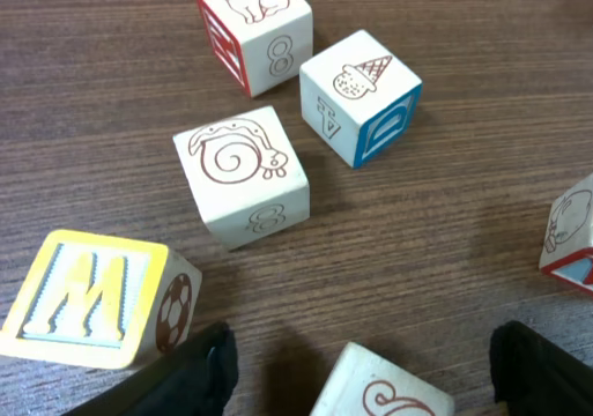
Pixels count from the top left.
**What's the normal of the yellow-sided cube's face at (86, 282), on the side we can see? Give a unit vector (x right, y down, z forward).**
x=-0.03, y=-0.39, z=-0.92

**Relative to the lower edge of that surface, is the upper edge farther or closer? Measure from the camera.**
Farther.

